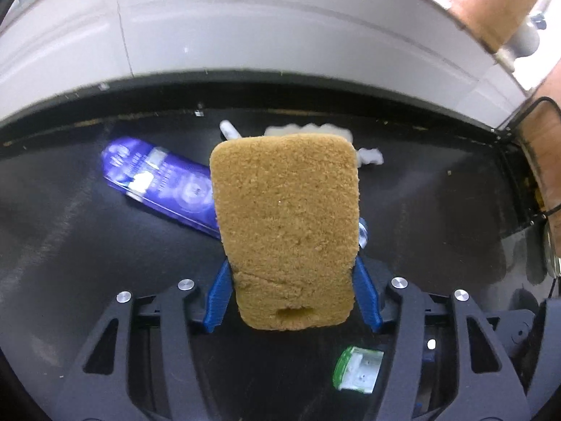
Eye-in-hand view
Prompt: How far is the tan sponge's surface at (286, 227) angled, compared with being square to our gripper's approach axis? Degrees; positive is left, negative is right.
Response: -1

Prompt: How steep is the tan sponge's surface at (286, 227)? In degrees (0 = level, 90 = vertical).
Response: 38 degrees

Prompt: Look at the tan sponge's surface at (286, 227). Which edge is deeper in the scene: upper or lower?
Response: The lower edge

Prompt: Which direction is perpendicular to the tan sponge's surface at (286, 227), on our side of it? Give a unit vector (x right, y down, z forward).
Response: (-0.01, 0.27, -0.96)

